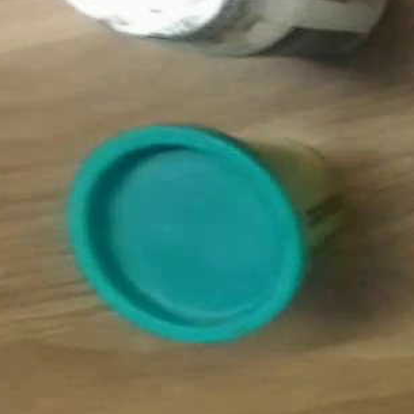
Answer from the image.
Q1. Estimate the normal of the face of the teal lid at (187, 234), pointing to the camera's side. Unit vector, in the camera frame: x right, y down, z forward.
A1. (-0.41, 0.16, -0.90)

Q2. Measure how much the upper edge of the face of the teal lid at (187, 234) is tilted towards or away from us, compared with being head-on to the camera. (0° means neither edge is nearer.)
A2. 12° towards us

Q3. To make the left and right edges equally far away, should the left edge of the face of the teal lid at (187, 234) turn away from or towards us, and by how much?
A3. turn it 26° towards us

